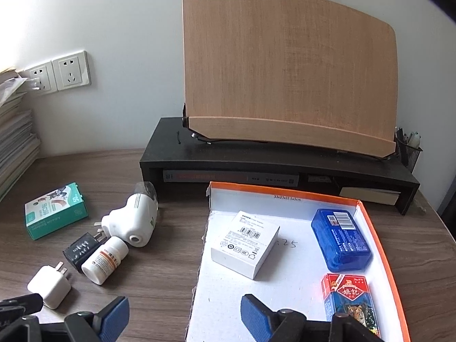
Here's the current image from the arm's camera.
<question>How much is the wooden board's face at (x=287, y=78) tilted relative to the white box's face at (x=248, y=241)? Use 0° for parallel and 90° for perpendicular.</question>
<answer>74°.</answer>
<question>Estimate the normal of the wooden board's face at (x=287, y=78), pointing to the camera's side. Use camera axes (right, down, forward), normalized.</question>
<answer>(0.06, 0.26, -0.96)</answer>
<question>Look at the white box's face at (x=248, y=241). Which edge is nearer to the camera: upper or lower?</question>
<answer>Lower.</answer>
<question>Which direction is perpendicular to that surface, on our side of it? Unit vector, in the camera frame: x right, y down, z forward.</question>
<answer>(0.03, -0.86, -0.52)</answer>
